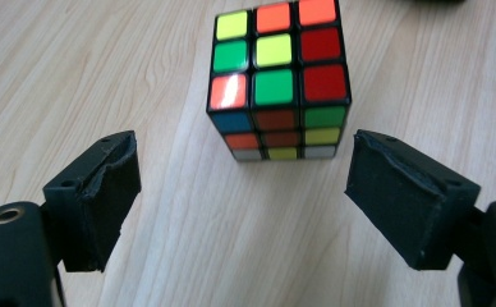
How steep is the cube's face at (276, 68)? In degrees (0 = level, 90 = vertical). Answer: 2°
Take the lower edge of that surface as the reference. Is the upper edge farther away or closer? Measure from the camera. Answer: farther away
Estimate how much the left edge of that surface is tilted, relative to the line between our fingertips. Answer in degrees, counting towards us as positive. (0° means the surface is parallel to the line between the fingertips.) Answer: -15
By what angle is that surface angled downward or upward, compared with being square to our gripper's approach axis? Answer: 38° upward
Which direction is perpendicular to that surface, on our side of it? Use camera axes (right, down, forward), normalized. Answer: x=-0.18, y=-0.34, z=-0.93
